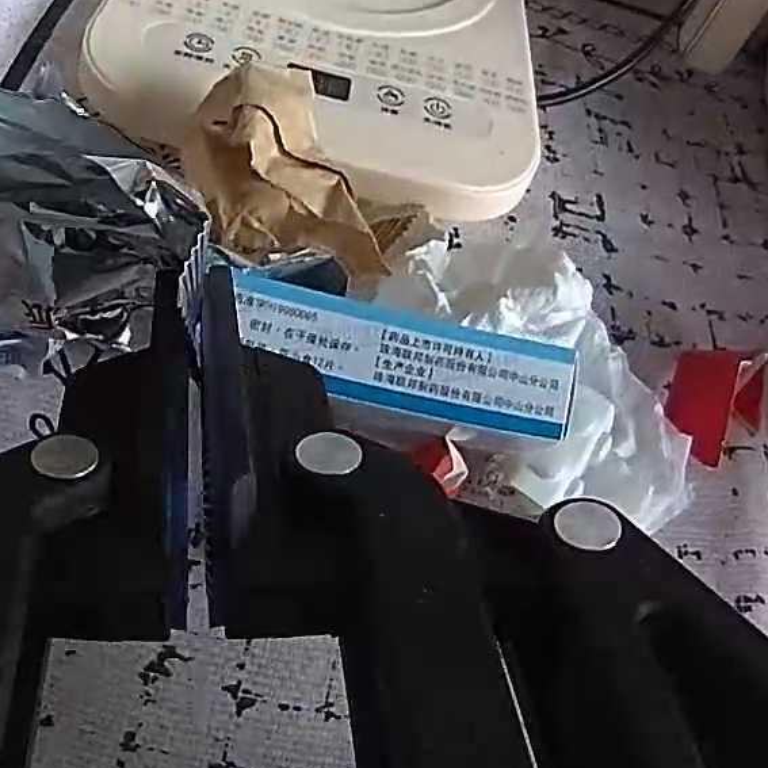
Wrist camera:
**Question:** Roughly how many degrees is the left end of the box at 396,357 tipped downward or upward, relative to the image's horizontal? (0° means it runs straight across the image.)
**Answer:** upward by 17°

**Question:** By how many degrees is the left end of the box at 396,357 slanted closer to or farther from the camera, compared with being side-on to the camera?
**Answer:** closer to the camera by 13°

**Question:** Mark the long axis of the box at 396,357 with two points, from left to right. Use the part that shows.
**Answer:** 218,298 and 574,409

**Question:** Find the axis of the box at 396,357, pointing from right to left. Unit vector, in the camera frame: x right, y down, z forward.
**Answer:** x=-0.93, y=-0.30, z=-0.21

